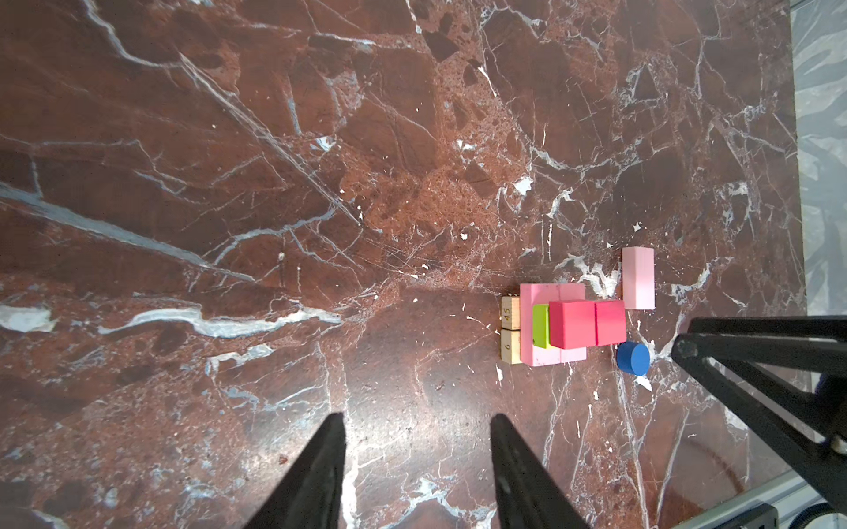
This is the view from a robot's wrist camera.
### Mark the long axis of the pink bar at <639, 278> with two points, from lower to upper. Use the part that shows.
<639, 309> and <638, 246>

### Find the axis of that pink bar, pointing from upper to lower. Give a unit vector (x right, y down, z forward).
[-0.03, 1.00, -0.06]

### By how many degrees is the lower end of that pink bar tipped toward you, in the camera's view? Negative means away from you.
2

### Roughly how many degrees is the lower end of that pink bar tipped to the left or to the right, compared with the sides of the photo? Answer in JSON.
{"direction": "right", "degrees": 1}

